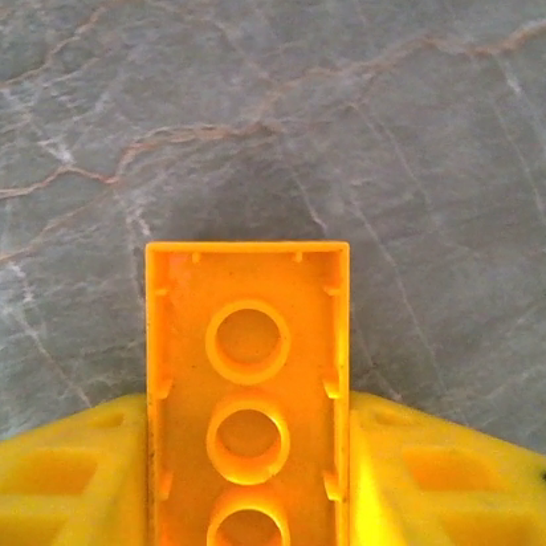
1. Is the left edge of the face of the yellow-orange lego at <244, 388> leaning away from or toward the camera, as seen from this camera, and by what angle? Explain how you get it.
Normal (right, down, forward): (0.07, 0.08, -0.99)
Result: Toward the camera by 1°.
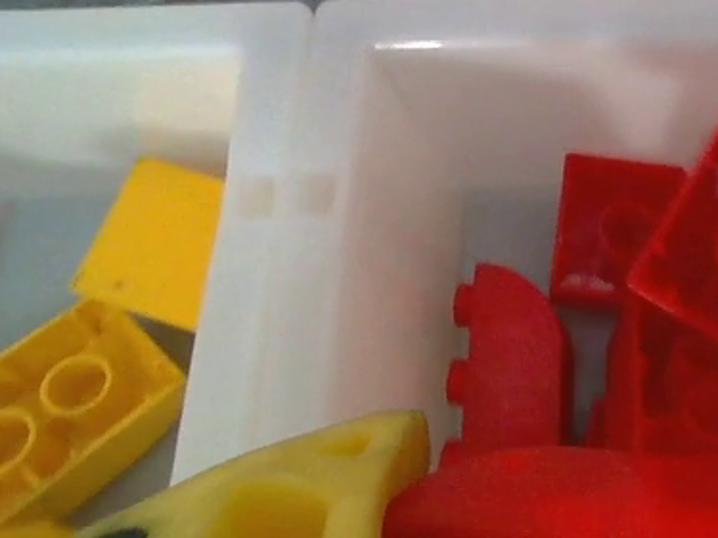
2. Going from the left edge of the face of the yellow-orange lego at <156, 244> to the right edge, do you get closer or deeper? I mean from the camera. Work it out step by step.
Normal (right, down, forward): (-0.35, -0.20, -0.92)
Result: Closer.
